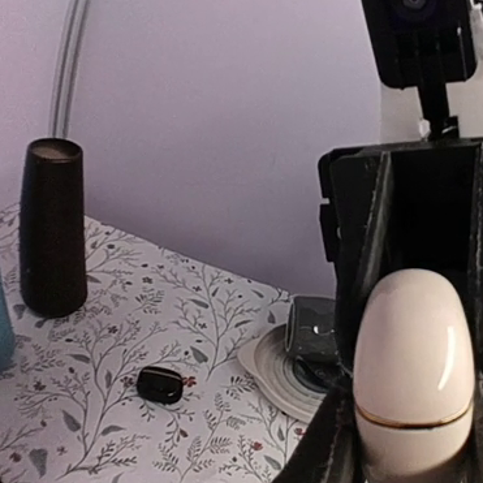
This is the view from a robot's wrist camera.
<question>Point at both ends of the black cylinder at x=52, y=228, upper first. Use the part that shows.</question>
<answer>x=53, y=139 and x=59, y=317</answer>
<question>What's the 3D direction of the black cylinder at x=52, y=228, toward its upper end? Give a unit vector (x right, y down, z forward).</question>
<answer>x=0.15, y=-0.88, z=-0.46</answer>
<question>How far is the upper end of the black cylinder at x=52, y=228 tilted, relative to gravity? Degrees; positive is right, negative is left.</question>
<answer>-1</answer>
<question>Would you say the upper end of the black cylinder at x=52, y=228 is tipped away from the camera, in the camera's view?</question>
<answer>no</answer>
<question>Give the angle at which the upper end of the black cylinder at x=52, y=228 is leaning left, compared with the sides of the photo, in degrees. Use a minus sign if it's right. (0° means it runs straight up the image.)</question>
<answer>2</answer>
